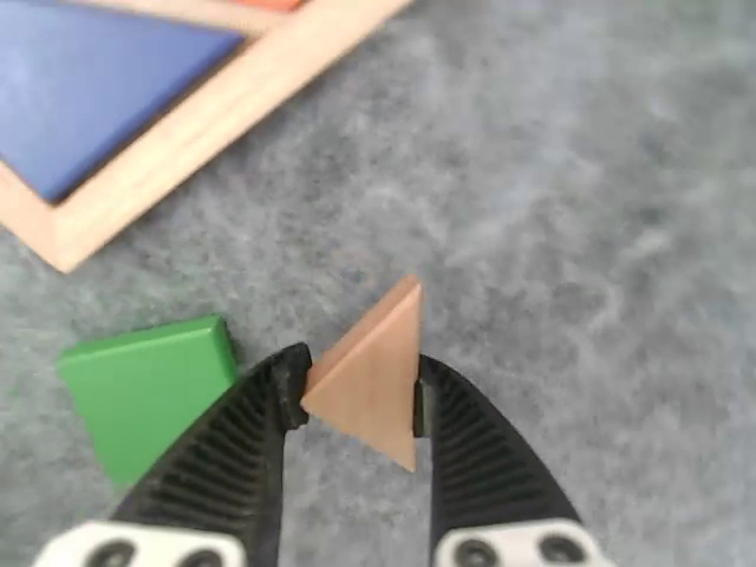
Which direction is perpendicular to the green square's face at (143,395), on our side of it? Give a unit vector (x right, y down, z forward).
[0.13, 0.37, -0.92]
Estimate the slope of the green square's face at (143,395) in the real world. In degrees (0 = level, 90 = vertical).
2°.
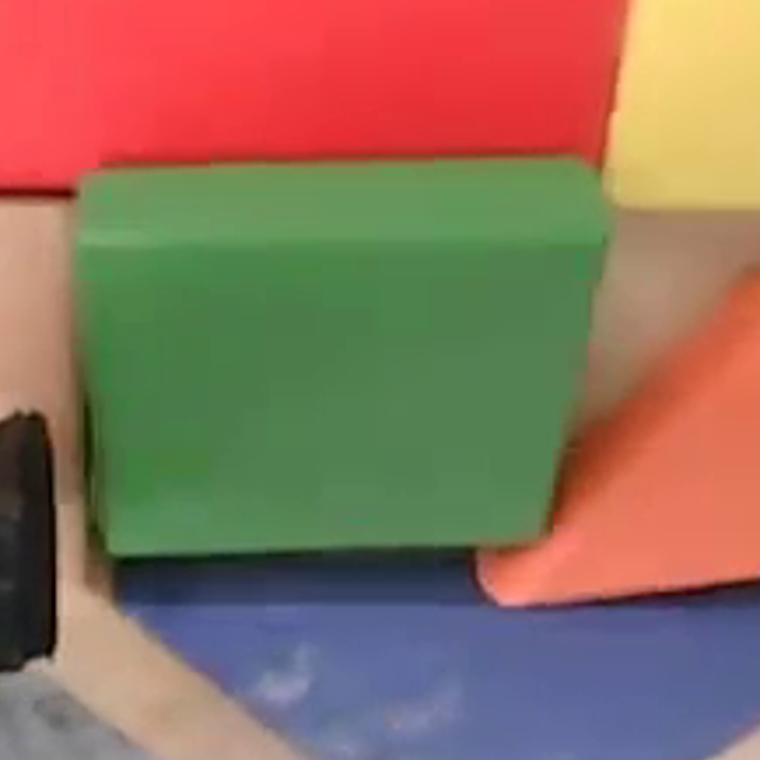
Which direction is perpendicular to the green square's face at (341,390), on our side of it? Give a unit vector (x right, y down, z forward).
[0.09, 0.64, -0.76]
